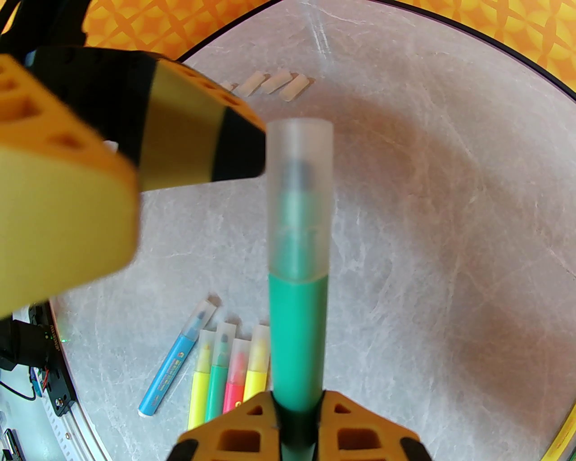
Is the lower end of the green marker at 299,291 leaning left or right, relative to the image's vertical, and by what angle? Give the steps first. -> Ends: lower 294,460; upper 302,118
Result: 1° left
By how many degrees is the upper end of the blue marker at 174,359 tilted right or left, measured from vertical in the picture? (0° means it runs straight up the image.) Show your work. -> Ends: upper 208,301; lower 142,417
Result: 30° right
